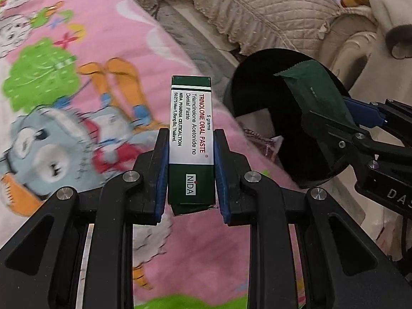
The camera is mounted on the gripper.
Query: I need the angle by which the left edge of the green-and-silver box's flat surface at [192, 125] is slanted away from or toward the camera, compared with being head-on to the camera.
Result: 4° toward
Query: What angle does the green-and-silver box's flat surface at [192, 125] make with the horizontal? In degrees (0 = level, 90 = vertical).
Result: 4°
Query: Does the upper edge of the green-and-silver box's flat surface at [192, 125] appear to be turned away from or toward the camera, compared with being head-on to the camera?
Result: away
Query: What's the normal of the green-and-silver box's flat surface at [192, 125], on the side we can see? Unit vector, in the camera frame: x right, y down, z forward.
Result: [0.13, -0.22, -0.97]
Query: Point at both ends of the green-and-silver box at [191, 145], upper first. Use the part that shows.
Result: [194, 76] and [188, 214]
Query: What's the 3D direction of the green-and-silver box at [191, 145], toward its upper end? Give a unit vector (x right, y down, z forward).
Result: [0.02, -0.98, 0.18]
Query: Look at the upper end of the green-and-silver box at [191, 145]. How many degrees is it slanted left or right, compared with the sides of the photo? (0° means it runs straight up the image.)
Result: 2° right
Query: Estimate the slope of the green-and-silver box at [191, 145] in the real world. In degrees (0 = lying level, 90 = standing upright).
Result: 6°
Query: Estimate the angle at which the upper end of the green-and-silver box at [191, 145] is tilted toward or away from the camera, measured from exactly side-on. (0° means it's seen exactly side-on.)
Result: 14° away
